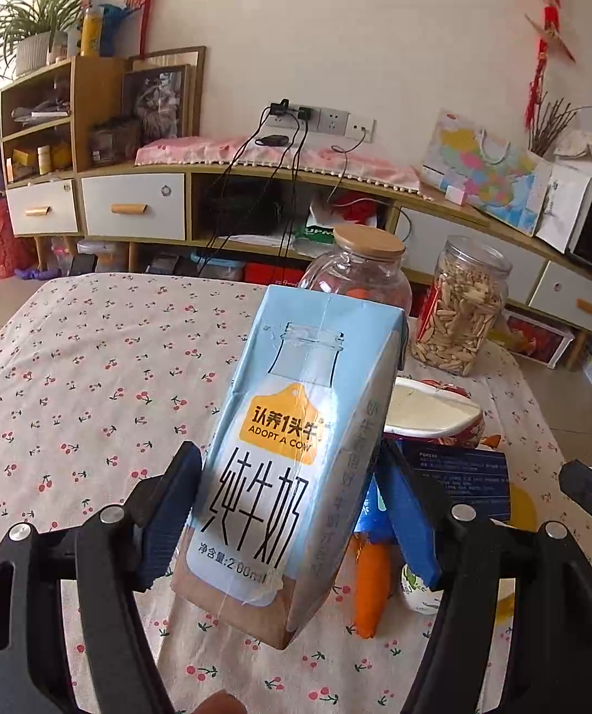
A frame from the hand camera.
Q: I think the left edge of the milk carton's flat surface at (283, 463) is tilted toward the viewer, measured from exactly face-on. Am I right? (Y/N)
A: N
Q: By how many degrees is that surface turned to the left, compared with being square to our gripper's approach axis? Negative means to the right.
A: 19
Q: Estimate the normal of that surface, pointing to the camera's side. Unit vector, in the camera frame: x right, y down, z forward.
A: (-0.23, -0.37, -0.90)
